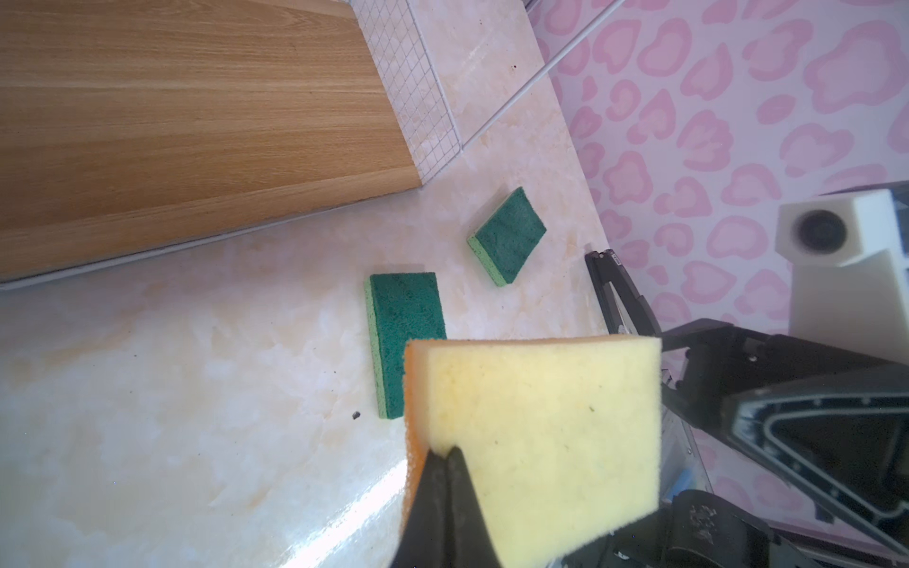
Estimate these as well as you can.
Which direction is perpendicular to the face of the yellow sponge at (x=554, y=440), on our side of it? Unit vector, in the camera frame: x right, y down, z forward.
x=0.48, y=-0.03, z=-0.88
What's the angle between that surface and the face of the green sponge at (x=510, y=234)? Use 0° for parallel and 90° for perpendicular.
13 deg
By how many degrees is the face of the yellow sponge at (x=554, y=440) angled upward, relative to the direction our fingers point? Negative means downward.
29
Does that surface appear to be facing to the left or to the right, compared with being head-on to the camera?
right
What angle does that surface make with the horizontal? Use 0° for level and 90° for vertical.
14 deg
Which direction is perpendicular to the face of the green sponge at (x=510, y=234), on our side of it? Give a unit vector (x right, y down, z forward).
x=0.59, y=-0.21, z=-0.78
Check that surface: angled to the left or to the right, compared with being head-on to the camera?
right
